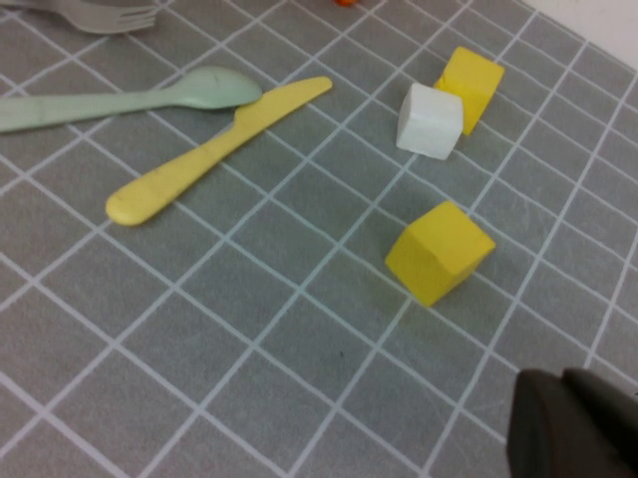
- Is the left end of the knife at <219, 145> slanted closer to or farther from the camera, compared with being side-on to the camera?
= closer
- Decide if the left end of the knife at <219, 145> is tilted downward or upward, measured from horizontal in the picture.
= down
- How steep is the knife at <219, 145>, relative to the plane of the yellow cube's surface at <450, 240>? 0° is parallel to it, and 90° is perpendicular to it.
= 4 degrees
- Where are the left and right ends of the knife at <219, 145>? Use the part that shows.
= <111, 219> and <325, 71>
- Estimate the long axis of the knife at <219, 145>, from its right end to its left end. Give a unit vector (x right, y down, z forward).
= [-0.56, 0.55, -0.62]
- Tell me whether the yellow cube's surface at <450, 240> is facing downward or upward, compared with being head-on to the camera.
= up
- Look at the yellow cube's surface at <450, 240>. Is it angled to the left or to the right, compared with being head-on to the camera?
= right
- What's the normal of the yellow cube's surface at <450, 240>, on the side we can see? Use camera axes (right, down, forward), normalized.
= [0.23, -0.53, -0.81]
